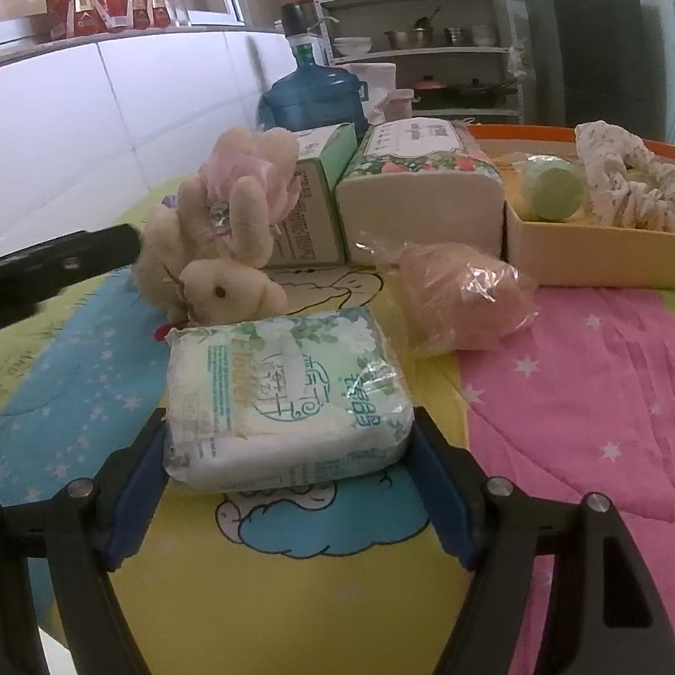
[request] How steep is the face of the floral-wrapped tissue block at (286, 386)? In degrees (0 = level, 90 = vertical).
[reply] 12°
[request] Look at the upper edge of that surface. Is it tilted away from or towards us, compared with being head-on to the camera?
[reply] Away
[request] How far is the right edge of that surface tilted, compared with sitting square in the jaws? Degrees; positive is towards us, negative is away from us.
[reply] 4
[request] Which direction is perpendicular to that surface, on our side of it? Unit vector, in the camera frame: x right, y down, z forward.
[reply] [0.03, -0.64, -0.77]
